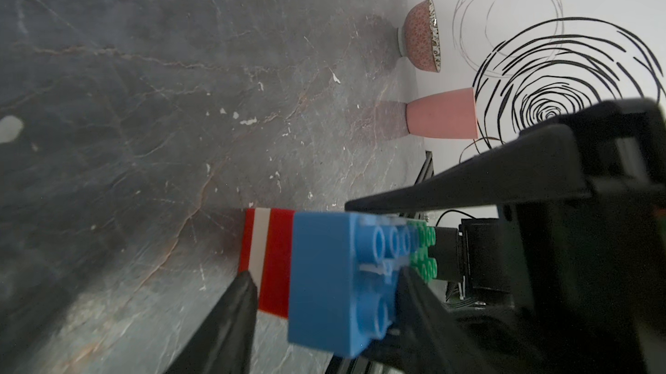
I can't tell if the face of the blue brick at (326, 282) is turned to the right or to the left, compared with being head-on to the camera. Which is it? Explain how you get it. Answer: Normal (right, down, forward): (-0.42, -0.05, -0.91)
Result: to the left
